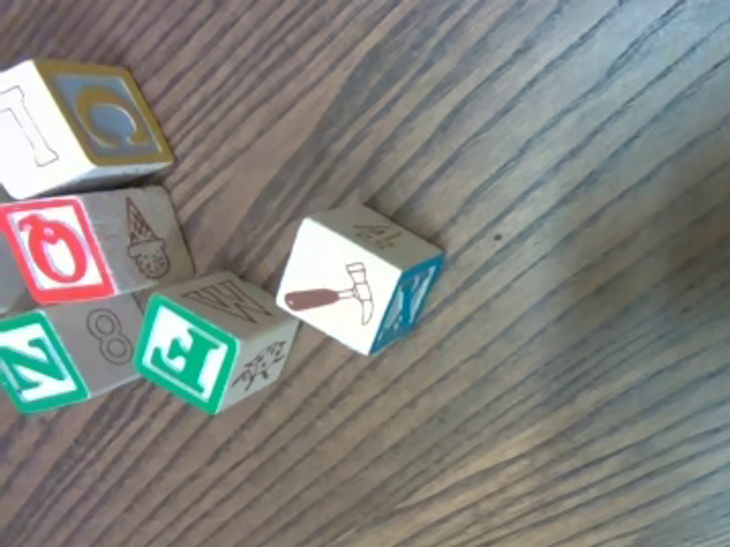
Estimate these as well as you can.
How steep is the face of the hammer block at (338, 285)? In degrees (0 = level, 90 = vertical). 2 deg.
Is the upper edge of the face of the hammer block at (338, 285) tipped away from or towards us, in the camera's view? Towards us.
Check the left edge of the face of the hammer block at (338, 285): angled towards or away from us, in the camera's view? Away from us.
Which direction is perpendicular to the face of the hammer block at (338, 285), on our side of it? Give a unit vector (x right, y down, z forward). [-0.47, 0.22, -0.86]
